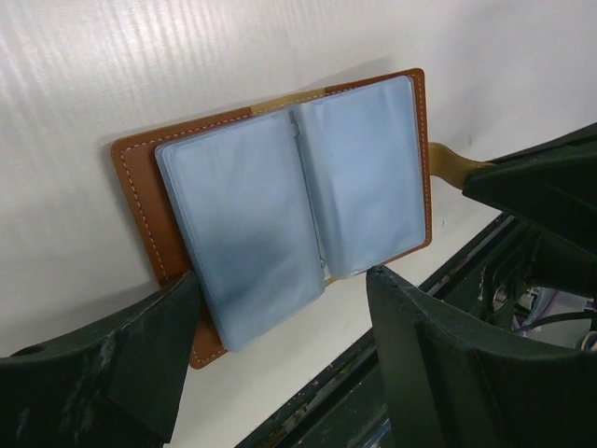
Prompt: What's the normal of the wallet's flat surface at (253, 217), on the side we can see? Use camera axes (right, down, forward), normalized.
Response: x=0.60, y=0.18, z=-0.78

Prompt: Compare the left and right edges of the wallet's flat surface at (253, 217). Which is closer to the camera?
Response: Left

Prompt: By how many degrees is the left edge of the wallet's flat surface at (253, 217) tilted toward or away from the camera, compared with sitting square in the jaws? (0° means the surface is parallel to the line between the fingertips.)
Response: 37 degrees toward

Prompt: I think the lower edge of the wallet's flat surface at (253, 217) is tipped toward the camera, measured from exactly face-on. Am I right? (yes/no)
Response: No

